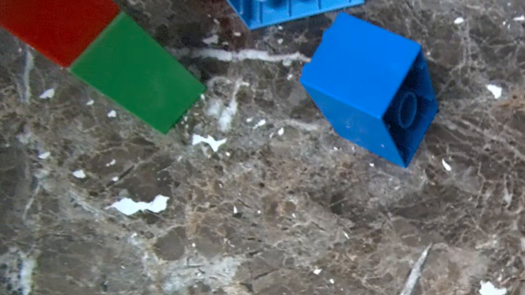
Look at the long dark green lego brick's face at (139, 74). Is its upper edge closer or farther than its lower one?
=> Closer
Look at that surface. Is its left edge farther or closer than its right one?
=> Closer
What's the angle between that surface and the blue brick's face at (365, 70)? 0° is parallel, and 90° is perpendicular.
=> 89°
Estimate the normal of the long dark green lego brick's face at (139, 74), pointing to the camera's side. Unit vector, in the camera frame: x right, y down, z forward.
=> [0.47, 0.46, -0.75]
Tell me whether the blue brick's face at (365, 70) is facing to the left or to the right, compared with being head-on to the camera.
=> To the left
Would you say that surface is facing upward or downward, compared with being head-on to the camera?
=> Upward
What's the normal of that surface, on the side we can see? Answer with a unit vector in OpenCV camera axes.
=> [-0.56, -0.48, -0.68]
